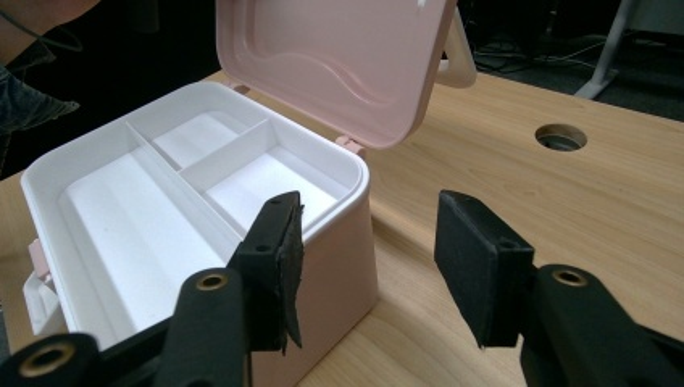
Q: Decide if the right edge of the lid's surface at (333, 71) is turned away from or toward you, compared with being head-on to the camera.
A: Toward
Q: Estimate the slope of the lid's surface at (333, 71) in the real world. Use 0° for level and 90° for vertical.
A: 60 degrees
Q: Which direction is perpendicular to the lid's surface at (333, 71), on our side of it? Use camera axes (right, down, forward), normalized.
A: x=-0.67, y=0.15, z=-0.73
